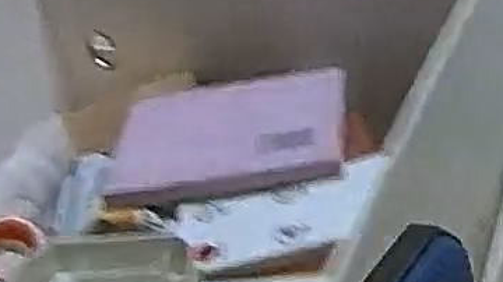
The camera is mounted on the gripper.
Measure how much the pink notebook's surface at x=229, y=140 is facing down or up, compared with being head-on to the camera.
Up by 58°.
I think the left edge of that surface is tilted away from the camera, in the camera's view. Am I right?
Yep.
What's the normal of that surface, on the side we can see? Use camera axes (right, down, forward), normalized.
x=-0.27, y=-0.81, z=-0.52
